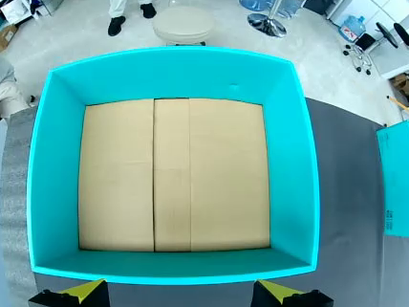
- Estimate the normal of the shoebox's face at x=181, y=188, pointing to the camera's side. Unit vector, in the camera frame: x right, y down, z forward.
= [0.12, -0.26, -0.96]
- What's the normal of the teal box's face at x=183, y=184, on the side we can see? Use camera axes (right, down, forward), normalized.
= [0.12, -0.26, -0.96]
